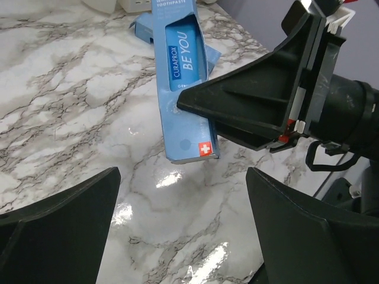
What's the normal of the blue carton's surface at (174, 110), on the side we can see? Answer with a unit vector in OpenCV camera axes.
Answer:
x=-0.10, y=-0.17, z=-0.98
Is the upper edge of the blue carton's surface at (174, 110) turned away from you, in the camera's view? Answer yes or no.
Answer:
yes
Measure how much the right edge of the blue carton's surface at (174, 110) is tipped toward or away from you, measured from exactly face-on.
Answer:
toward by 10°
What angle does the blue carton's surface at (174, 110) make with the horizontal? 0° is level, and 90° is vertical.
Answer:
31°
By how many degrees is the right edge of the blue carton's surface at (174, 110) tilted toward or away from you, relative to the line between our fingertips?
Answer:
toward by 5°
